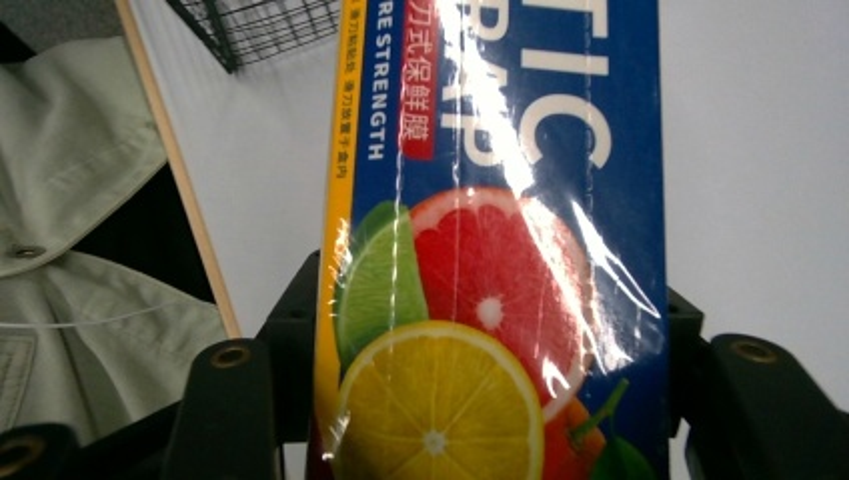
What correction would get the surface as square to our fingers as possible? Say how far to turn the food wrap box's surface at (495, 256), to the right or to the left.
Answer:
turn it to the right by 1°
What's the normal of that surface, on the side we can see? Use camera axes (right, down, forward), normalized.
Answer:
[-0.01, -0.13, -0.99]
